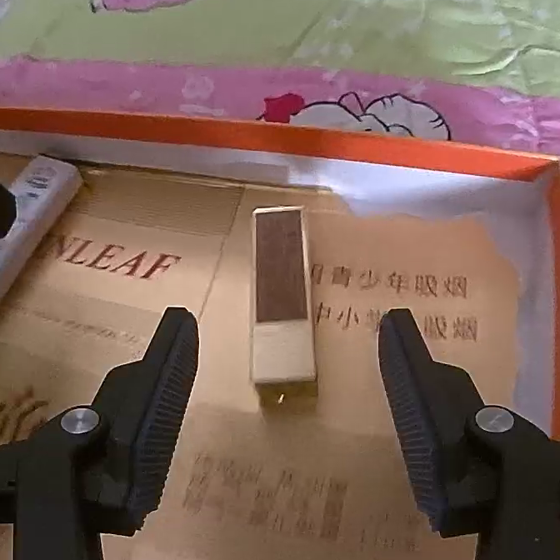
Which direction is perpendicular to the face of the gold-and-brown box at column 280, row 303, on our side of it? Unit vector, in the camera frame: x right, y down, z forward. [-0.09, -0.45, -0.89]
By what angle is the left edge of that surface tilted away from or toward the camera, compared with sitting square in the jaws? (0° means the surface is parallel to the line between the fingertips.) 4 degrees away.
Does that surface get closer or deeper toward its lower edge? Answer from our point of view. Closer.
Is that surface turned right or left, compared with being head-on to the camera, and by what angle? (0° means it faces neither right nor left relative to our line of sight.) 6 degrees left.
